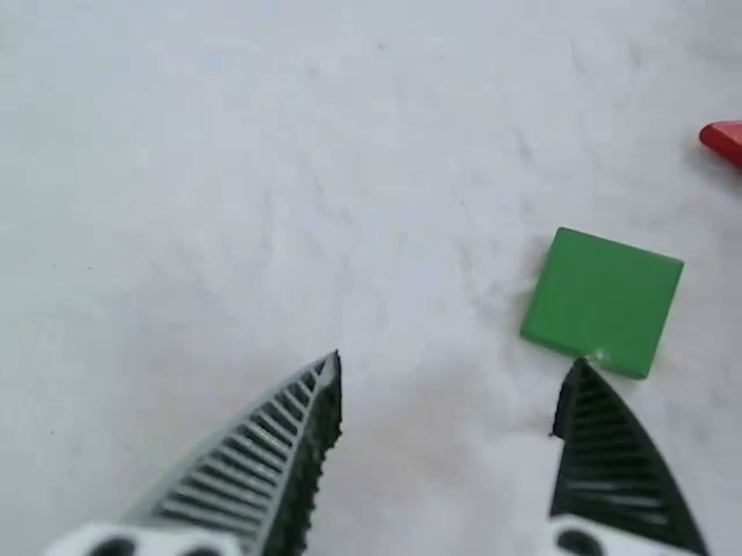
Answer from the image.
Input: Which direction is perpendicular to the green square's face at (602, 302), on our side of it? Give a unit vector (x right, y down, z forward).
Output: x=-0.31, y=-0.32, z=-0.90
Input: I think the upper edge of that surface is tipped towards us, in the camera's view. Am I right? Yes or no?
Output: No
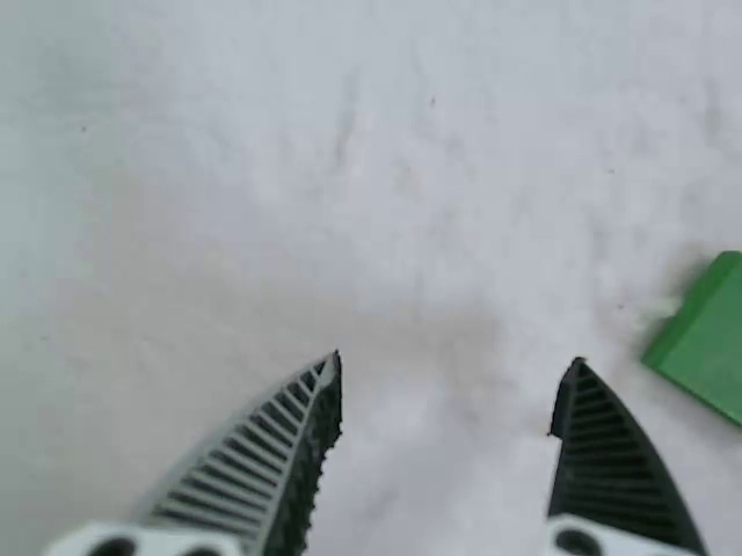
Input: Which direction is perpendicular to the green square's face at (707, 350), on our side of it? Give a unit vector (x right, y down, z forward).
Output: x=-0.11, y=0.01, z=-0.99
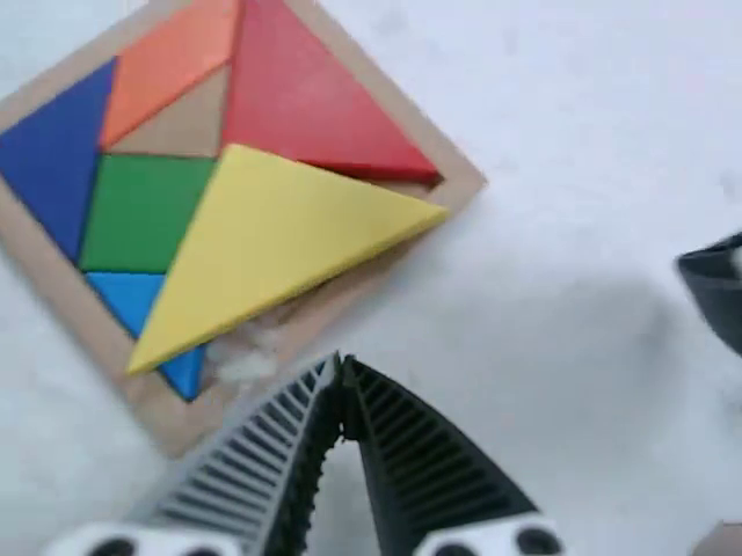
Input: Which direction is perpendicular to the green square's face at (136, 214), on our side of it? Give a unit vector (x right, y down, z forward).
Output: x=0.01, y=-0.23, z=-0.97
